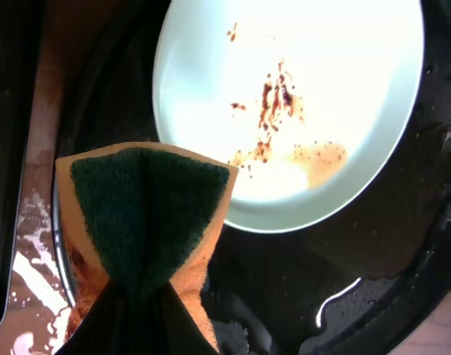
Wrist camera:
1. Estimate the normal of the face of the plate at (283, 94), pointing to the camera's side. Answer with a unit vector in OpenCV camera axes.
(0.47, 0.29, -0.83)
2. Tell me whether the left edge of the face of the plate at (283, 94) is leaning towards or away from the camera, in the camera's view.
towards
